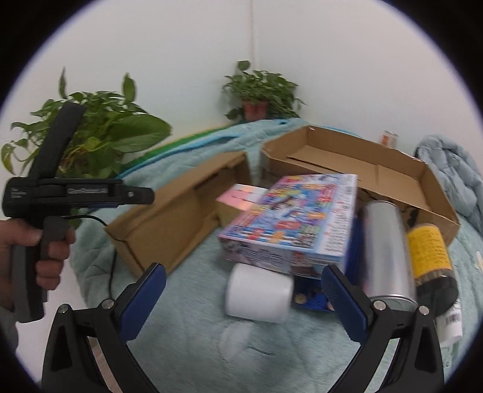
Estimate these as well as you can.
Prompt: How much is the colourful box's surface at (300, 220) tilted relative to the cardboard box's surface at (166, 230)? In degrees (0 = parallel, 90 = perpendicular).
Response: 87 deg

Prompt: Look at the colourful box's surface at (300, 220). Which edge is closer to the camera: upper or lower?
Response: lower

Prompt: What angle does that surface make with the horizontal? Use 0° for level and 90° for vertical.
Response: 13 deg

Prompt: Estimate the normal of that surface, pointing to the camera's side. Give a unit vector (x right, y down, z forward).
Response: [-0.23, -0.87, -0.44]

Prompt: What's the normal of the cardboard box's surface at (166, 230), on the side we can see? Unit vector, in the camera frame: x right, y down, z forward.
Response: [0.85, 0.09, -0.52]

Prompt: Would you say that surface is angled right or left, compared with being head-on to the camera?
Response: right

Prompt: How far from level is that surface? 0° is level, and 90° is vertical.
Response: 80 deg

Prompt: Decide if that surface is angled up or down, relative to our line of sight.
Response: down

